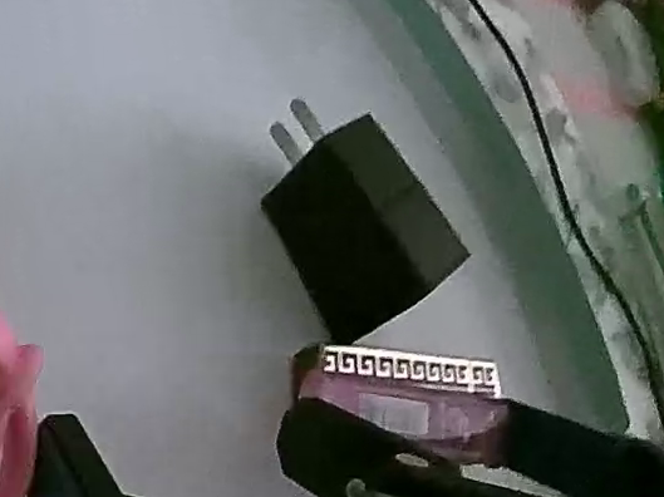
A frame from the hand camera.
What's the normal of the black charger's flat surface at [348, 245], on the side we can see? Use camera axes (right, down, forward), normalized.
(-0.60, 0.32, -0.73)

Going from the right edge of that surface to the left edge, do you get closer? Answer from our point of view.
no

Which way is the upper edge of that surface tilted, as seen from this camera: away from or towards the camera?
towards

